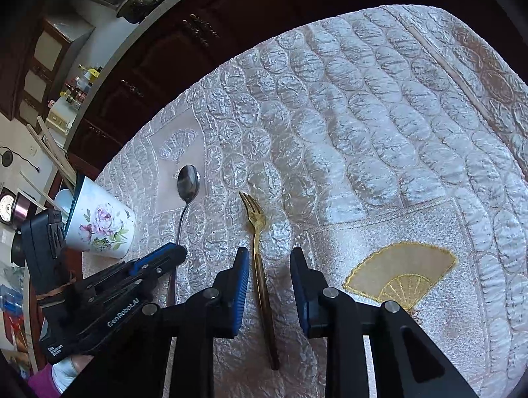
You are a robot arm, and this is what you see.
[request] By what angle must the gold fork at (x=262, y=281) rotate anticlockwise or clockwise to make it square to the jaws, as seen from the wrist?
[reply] turn it 10° clockwise
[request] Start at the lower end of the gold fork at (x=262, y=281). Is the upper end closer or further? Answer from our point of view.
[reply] further
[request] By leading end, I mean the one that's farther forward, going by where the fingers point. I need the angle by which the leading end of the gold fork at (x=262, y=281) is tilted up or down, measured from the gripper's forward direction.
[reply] 46° up
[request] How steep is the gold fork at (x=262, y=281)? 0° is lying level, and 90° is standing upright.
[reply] 0°
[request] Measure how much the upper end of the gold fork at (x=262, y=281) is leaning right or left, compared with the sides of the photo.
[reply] 7° left
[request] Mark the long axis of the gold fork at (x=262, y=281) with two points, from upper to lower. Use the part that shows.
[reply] (x=252, y=190) and (x=273, y=370)
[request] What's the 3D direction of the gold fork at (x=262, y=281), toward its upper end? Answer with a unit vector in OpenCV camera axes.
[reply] x=-0.11, y=-0.85, z=0.51
